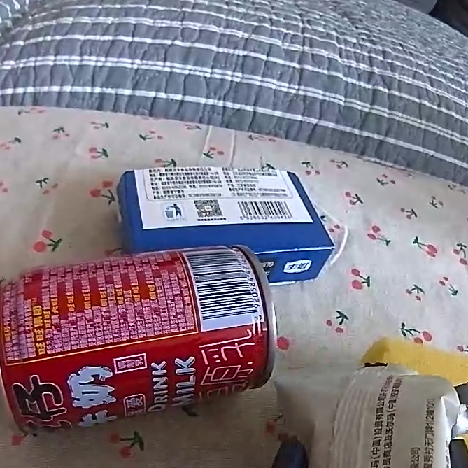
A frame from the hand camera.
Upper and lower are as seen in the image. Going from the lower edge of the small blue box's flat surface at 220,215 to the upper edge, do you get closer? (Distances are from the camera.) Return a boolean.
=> false
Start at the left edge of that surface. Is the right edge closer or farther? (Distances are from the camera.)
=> farther
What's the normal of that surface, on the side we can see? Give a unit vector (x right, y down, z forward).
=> [0.24, -0.69, -0.68]
